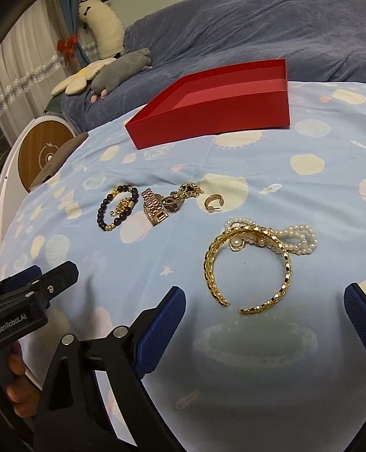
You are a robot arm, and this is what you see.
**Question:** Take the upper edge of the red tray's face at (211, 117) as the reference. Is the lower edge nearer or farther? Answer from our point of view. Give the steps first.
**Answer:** Normal (right, down, forward): [-0.27, 0.83, -0.49]
Result: farther

